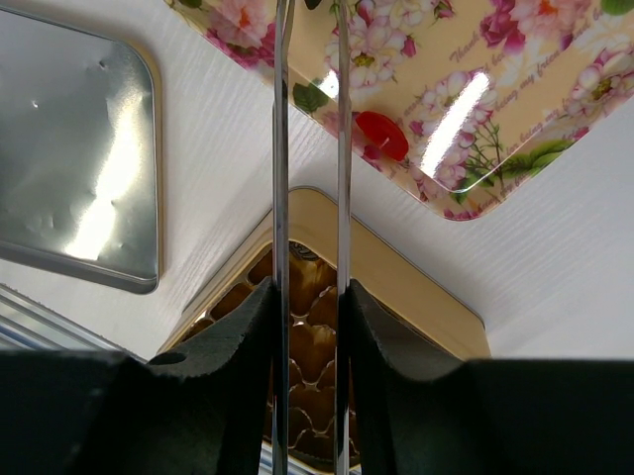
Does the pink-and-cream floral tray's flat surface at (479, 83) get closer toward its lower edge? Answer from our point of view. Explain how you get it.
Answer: Normal (right, down, forward): x=-0.15, y=0.55, z=-0.82
Result: Nope
